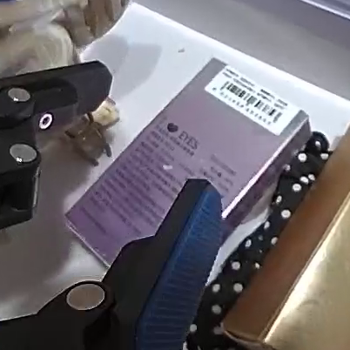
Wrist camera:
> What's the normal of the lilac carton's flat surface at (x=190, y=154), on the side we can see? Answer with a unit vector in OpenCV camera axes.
x=-0.32, y=-0.41, z=-0.86
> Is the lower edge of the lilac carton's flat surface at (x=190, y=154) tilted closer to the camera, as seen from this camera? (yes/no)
yes
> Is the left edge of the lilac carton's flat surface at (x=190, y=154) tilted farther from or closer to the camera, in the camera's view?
farther
